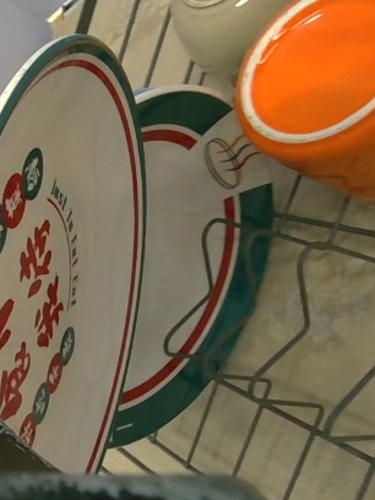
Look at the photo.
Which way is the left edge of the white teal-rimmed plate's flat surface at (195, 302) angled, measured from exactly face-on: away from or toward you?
Toward me
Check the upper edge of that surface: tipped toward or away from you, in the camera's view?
Toward me
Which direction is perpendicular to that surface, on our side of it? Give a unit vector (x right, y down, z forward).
x=0.72, y=0.19, z=-0.66
